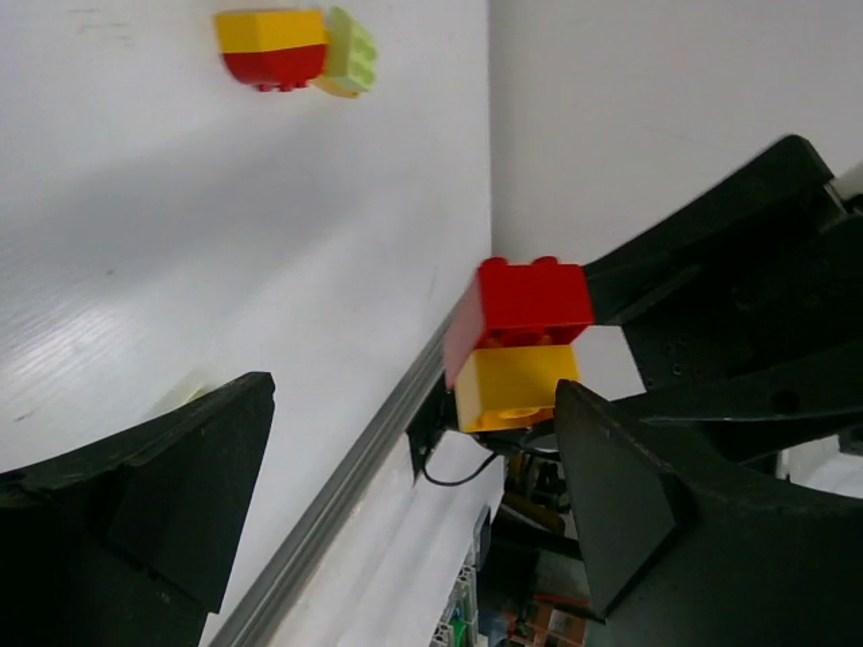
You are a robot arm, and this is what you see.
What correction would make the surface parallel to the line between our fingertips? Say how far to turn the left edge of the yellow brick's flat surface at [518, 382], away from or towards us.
Turn it away from us by 8 degrees

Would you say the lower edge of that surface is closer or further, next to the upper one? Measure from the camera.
Closer

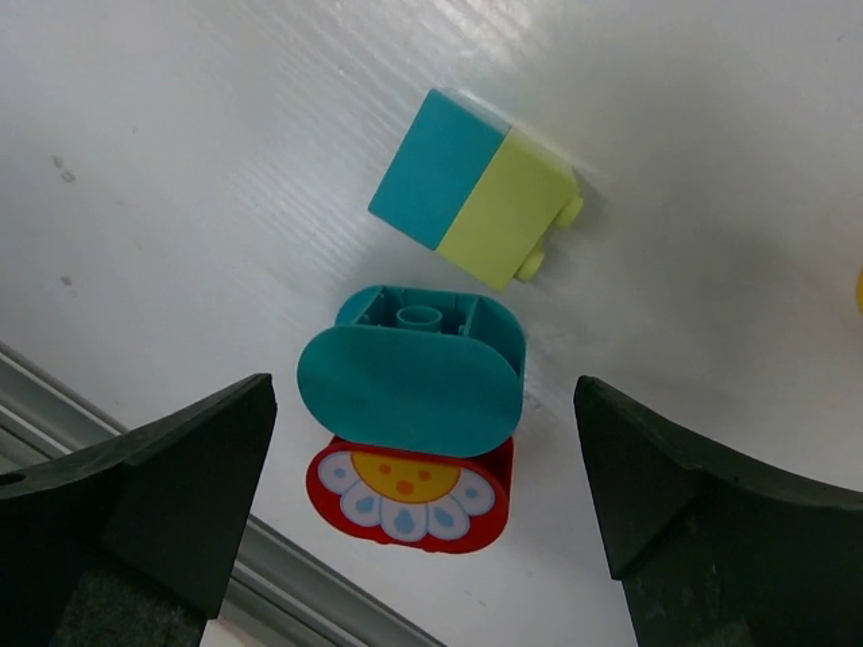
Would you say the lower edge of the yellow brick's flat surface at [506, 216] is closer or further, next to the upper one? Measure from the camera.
Further

